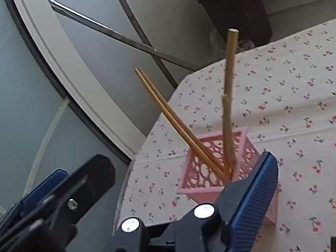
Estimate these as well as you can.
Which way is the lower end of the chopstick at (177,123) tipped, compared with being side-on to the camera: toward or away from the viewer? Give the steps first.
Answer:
Ends: lower (224,175); upper (136,68)
Axis, upper to lower (right, down, forward): (0.65, 0.74, -0.17)
Result: Toward.
